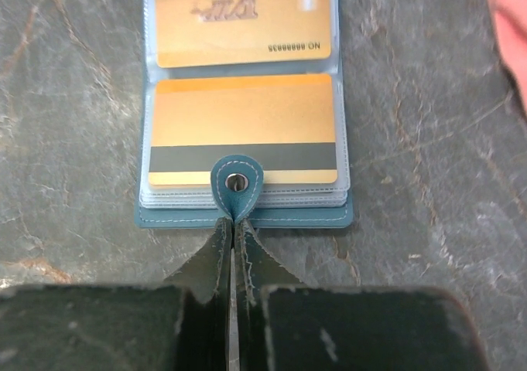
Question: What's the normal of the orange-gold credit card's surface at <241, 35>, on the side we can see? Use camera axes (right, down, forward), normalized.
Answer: [0.00, -0.05, -1.00]

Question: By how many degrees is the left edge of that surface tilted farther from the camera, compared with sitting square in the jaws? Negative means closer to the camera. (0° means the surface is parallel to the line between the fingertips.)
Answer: 5

